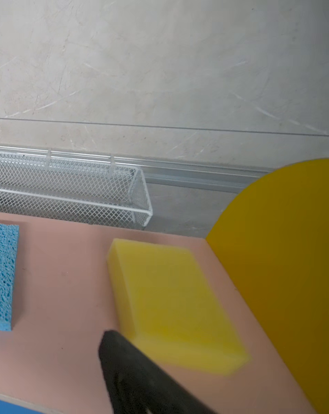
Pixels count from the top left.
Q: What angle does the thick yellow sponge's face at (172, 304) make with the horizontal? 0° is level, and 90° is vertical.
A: 1 degree.
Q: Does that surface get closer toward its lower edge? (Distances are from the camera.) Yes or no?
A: Yes.
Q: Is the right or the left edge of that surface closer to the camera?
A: Left.
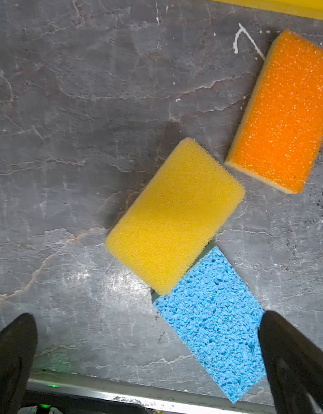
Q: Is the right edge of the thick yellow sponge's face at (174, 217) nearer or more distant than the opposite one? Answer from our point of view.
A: More distant.
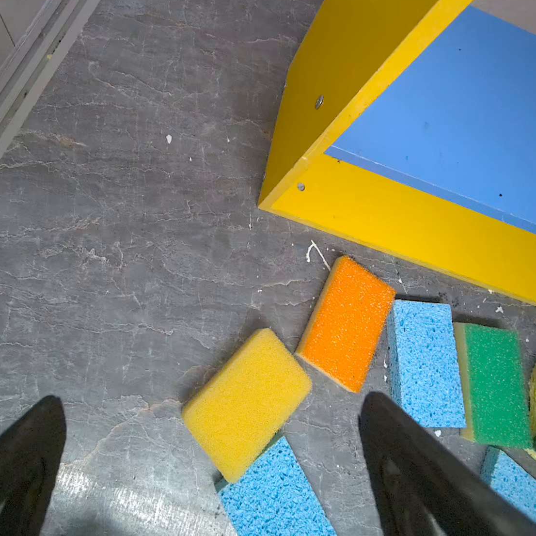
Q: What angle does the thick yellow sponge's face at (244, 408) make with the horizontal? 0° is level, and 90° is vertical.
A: 1 degree.
